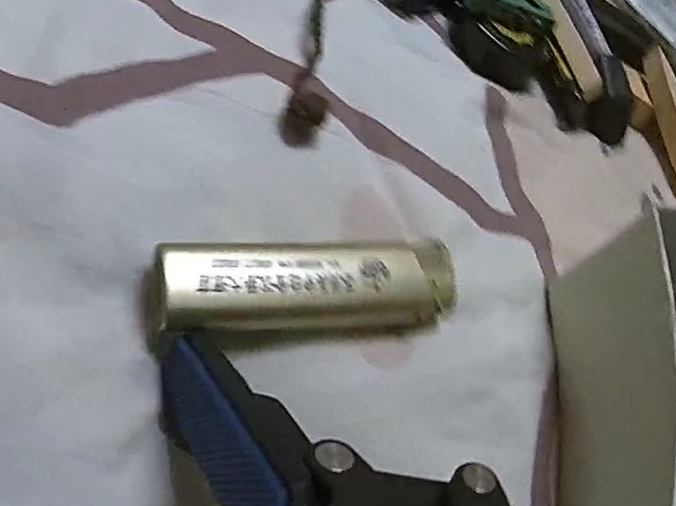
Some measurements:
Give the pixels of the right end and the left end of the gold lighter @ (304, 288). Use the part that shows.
(455, 283) and (150, 288)
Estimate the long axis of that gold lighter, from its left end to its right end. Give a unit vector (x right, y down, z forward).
[0.82, 0.02, 0.57]
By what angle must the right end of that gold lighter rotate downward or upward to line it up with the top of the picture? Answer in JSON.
{"turn": "down", "degrees": 1}
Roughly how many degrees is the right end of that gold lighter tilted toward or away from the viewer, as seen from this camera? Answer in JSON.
{"direction": "away", "degrees": 34}
